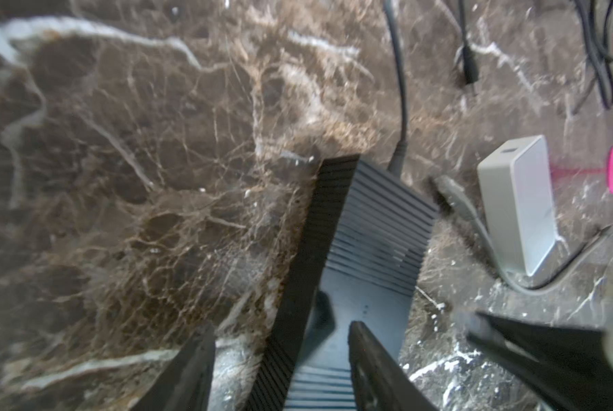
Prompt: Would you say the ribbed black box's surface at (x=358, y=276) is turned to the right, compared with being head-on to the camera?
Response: yes

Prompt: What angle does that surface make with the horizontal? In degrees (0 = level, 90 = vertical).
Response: 1 deg

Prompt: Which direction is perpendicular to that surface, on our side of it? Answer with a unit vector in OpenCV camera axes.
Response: x=0.52, y=0.04, z=-0.85

